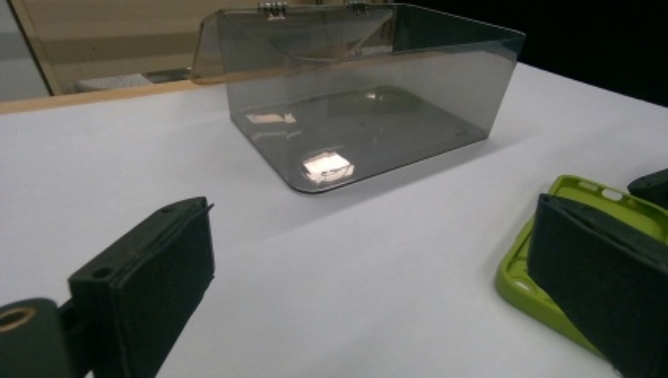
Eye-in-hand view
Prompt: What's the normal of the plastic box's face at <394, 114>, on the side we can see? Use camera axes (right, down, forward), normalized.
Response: [0.52, 0.55, -0.65]

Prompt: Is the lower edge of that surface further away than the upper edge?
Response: yes

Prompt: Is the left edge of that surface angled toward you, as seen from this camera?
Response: yes

